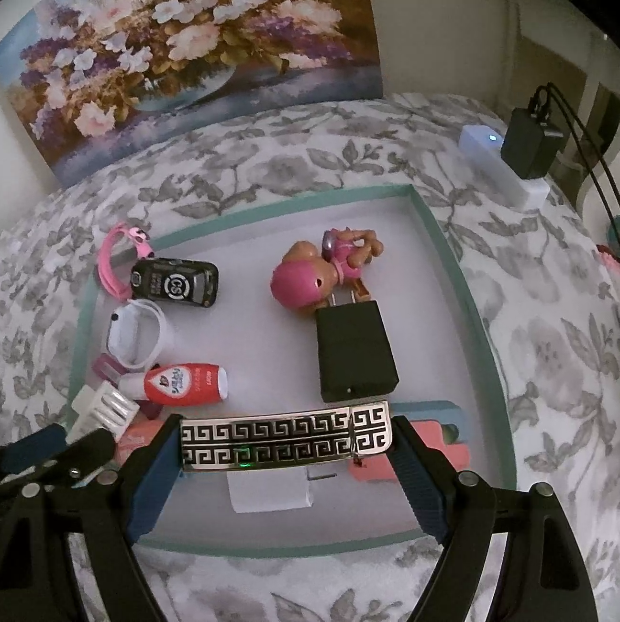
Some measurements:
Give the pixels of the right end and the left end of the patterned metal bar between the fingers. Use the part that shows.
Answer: (391, 424) and (180, 449)
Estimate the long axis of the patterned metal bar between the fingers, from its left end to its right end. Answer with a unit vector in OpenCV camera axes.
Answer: (0.99, -0.12, 0.12)
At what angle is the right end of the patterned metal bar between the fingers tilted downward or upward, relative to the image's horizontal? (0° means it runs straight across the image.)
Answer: Upward by 7°
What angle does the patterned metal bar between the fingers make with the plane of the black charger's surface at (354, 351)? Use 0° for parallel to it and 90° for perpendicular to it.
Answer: 9°
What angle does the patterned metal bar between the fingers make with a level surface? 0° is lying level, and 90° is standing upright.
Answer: 10°
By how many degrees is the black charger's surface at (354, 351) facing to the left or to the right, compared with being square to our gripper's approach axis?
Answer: To the left by 14°
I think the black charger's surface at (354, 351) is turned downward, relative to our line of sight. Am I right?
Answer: No
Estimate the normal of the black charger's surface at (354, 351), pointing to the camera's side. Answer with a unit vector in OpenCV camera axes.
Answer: (-0.11, -0.49, -0.86)
